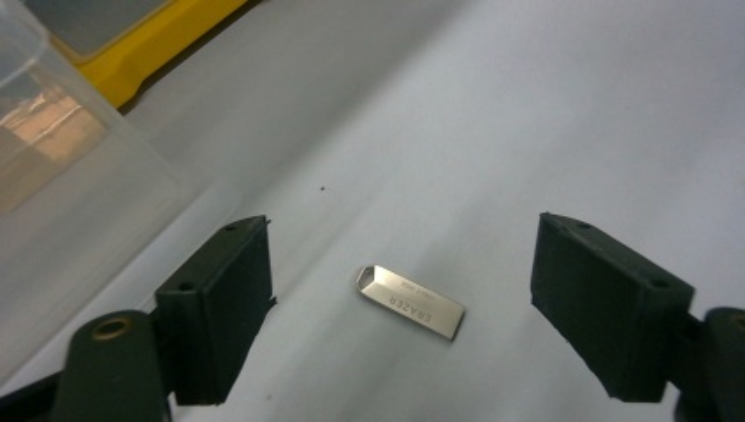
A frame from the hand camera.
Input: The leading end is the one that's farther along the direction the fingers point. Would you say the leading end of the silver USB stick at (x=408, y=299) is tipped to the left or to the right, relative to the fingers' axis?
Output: Left
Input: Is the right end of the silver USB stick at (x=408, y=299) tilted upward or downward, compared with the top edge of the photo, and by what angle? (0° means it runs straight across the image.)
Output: Down by 26 degrees
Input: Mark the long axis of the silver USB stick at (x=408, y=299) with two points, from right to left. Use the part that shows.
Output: (x=460, y=324) and (x=358, y=275)
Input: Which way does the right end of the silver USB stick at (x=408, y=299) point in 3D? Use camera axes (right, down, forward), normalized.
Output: [0.88, 0.38, -0.29]
